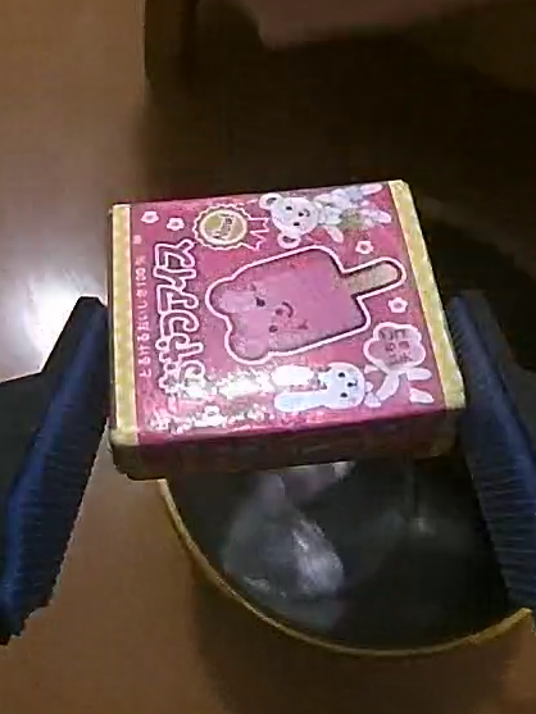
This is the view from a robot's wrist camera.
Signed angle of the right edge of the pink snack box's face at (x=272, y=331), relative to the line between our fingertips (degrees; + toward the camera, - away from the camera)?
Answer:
1
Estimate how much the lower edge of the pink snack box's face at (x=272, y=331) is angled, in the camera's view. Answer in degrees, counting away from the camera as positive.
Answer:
-27
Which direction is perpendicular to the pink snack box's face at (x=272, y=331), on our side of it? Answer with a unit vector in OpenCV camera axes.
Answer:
x=-0.01, y=-0.42, z=-0.91
